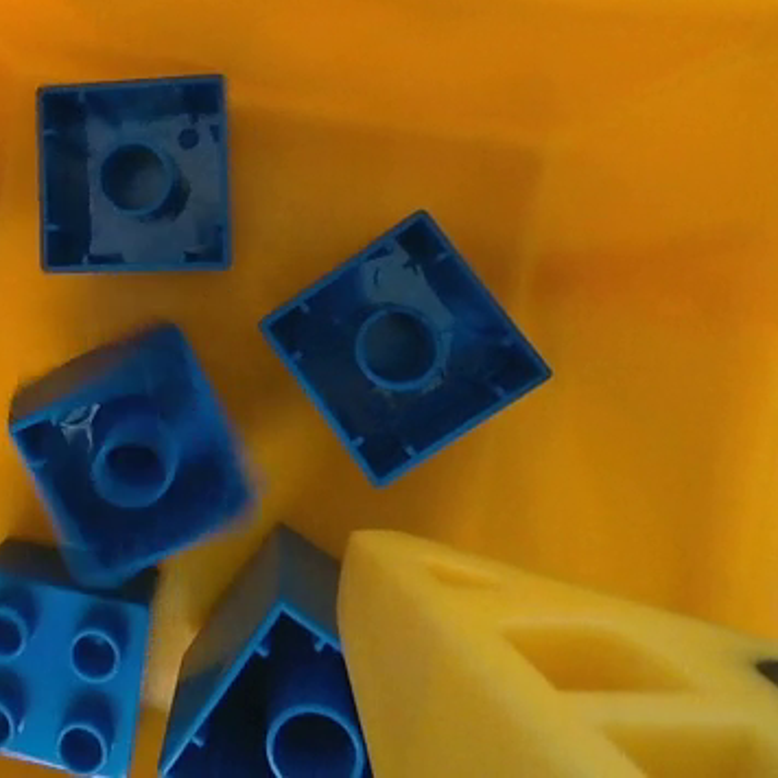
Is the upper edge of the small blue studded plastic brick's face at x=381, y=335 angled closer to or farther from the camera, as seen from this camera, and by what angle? closer to the camera by 6°
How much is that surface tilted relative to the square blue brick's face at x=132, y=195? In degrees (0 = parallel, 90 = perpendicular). 4°
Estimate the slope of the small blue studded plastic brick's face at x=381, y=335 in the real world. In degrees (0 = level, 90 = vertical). 6°
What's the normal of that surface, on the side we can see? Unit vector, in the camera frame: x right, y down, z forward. (0.05, 0.17, -0.98)
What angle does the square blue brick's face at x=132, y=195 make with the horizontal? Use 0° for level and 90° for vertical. 5°
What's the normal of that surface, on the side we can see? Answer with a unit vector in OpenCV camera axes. (0.12, 0.19, -0.97)
